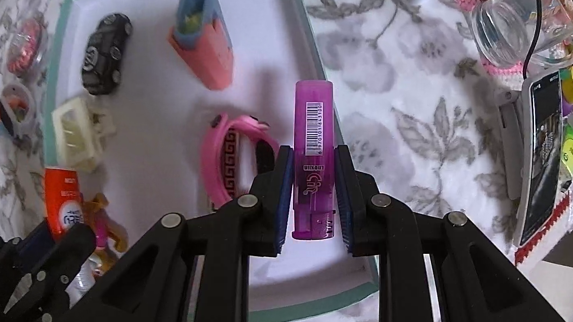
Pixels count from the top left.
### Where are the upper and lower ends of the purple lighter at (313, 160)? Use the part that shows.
(314, 80) and (312, 239)

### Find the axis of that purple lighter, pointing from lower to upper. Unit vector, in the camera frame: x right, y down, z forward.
(0.02, -1.00, 0.00)

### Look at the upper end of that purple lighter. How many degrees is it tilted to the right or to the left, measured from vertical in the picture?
1 degree to the right

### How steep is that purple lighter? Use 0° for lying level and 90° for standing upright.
2 degrees

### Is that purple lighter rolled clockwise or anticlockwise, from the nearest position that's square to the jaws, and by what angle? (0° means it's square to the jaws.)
1 degree clockwise

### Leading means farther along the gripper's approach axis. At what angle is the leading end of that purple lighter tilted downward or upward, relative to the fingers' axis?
58 degrees upward

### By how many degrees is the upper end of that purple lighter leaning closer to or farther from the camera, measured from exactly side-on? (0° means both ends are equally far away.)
0 degrees

